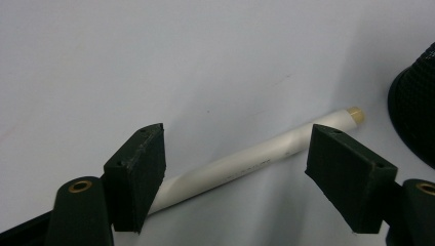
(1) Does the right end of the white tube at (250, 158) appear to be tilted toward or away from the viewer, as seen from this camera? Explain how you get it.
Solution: Ends: right (360, 109); left (146, 204)
Axis, left to right (right, down, forward): [0.92, -0.39, 0.08]
Result: away
